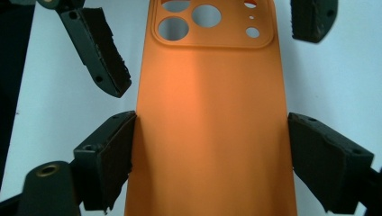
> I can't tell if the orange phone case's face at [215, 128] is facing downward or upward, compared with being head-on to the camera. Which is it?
up
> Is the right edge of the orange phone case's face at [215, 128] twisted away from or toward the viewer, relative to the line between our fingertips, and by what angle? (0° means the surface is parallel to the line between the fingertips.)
1 degree toward
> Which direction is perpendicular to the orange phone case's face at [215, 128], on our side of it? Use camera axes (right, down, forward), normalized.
(-0.02, -0.26, -0.97)
